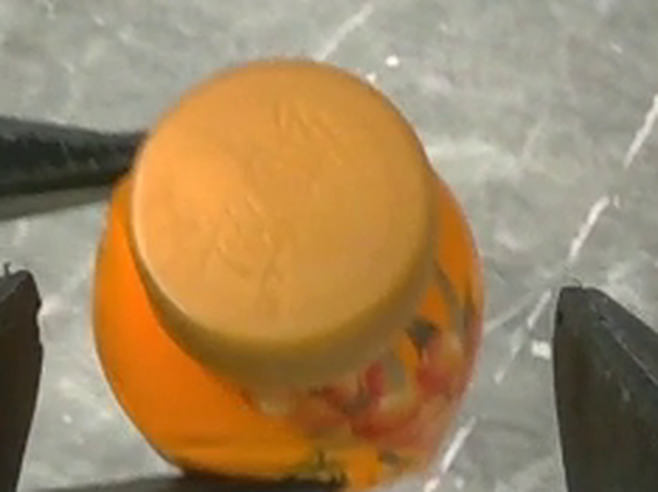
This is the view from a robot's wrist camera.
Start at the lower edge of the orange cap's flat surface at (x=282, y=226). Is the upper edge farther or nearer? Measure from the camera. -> farther
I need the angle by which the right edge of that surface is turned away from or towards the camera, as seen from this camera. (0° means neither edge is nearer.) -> 6 degrees towards the camera
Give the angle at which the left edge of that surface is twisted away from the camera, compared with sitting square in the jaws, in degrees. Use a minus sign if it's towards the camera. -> 3
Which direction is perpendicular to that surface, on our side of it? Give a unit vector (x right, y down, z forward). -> x=-0.07, y=-0.19, z=-0.98
